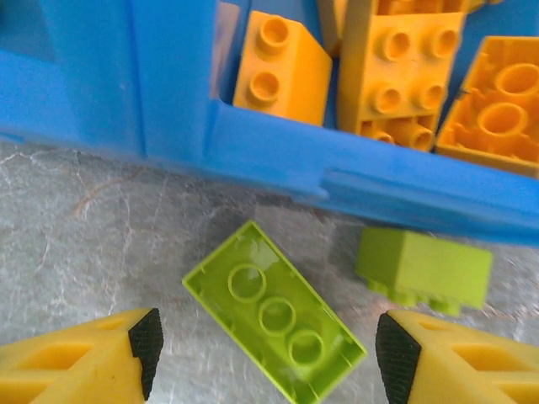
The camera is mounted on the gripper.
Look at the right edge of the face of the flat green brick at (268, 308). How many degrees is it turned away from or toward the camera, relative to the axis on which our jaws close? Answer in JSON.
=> {"direction": "away", "degrees": 11}
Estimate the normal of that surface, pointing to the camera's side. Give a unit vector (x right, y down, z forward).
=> x=0.17, y=0.00, z=-0.98
